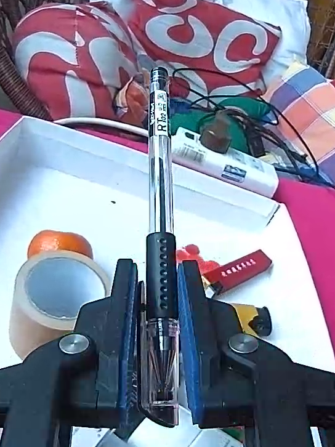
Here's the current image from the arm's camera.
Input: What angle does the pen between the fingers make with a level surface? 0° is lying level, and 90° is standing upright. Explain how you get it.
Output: Ends: lower (161, 426); upper (159, 68)
Axis, upper to lower (right, down, forward): (0.02, 0.87, -0.50)
Up: (0.34, -0.73, -0.59)
Result: 19 deg
